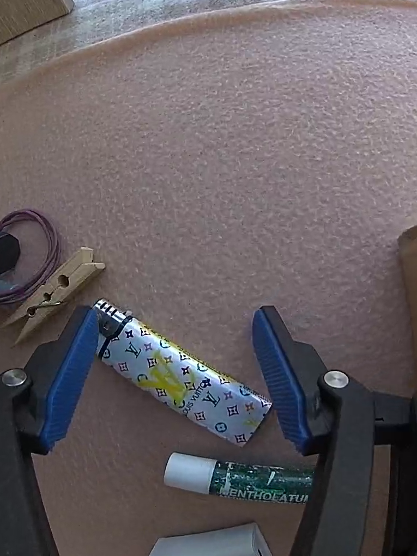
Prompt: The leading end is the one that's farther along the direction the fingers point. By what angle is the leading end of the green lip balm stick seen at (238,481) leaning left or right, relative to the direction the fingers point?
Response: 72 deg left

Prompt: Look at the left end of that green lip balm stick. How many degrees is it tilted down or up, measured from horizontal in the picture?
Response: 8 deg up

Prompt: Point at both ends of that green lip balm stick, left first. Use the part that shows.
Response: (165,466) and (312,488)

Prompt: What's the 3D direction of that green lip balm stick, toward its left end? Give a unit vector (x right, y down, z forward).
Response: (-0.98, -0.11, 0.19)

